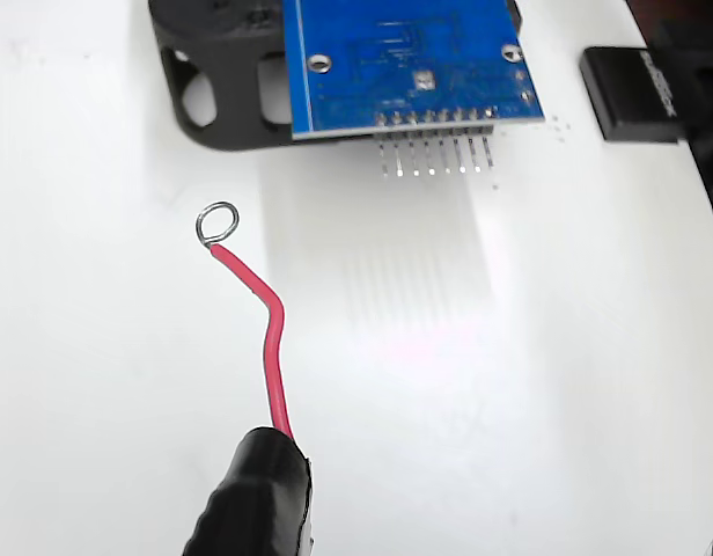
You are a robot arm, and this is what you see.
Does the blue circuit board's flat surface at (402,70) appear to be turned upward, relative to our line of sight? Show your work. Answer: Normal (right, down, forward): [0.03, -0.46, -0.89]
Result: yep
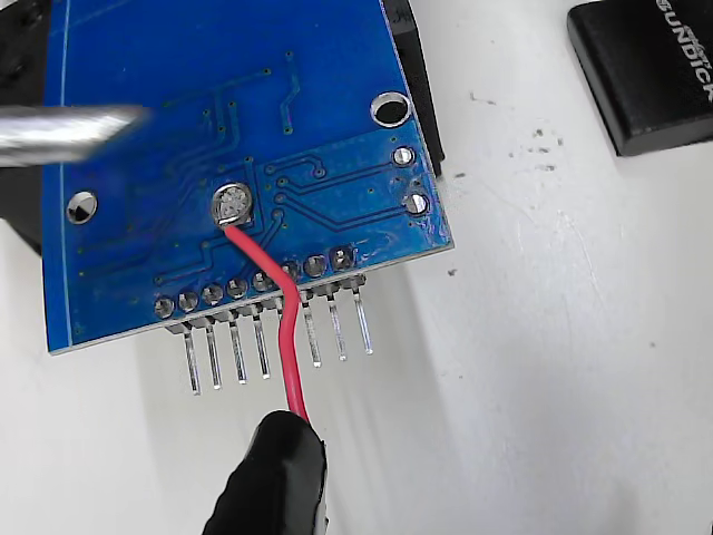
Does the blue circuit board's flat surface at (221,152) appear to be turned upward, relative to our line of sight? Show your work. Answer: Normal (right, down, forward): [-0.19, -0.35, -0.92]
Result: yep
